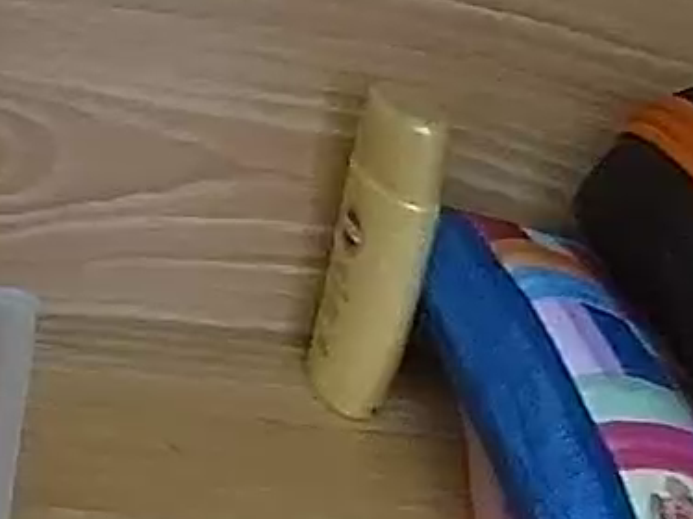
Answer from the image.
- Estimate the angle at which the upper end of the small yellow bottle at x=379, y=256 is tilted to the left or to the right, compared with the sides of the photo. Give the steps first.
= Ends: upper x=408, y=96; lower x=339, y=414
Result: 12° to the right
